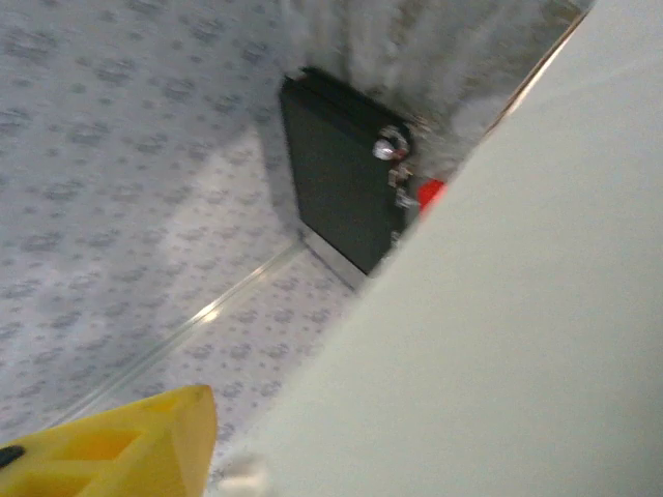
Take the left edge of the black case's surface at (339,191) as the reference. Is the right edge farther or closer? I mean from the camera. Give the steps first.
Normal (right, down, forward): x=-0.72, y=0.58, z=-0.37
Result: closer
